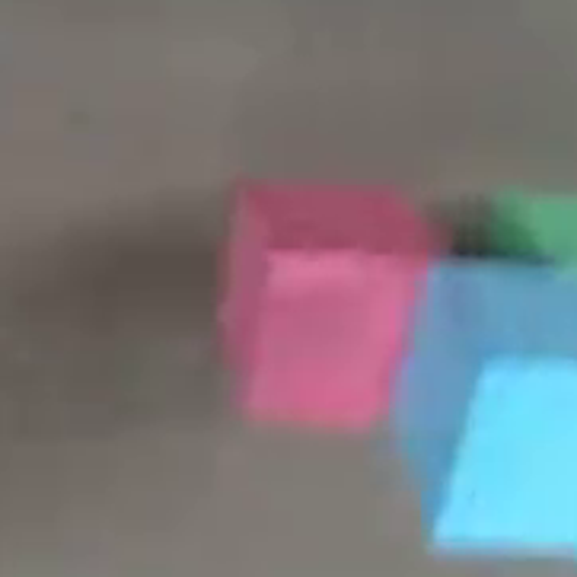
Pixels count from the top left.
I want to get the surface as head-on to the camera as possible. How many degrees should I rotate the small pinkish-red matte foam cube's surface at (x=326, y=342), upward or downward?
turn it 29° upward

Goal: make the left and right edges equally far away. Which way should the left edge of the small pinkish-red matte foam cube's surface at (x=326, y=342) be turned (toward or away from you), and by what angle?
turn it 16° away from me

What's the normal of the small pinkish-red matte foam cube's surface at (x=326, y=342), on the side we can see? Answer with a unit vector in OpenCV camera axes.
[0.22, 0.43, -0.88]

